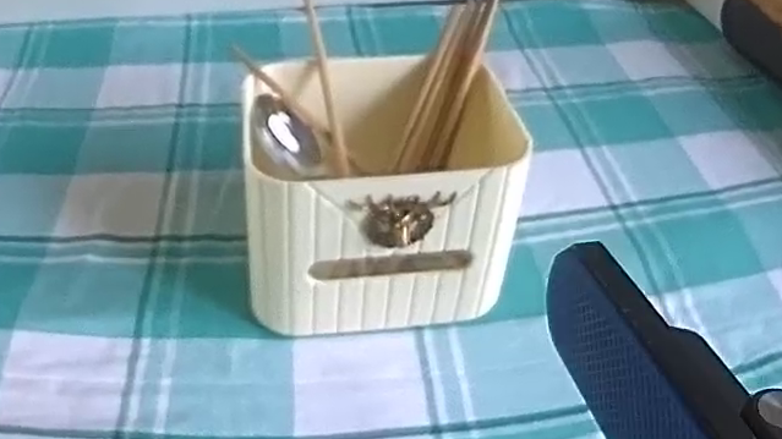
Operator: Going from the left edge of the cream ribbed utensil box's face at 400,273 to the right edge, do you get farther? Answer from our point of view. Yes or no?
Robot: Yes
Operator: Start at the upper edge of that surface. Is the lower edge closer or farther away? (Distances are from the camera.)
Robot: Farther away
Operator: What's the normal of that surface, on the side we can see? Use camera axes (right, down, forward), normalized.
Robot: [0.17, 0.66, -0.73]
